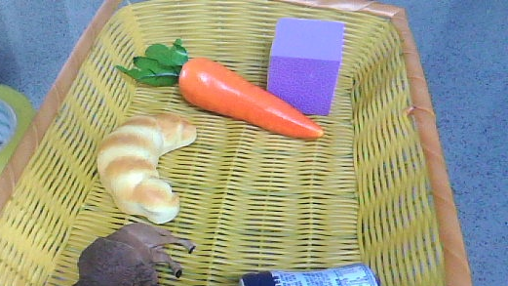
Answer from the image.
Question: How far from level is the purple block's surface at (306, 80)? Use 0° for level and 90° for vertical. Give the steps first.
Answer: Normal (right, down, forward): [-0.11, 0.67, -0.73]
Up: [0.10, -0.75, -0.65]
Result: 88 degrees

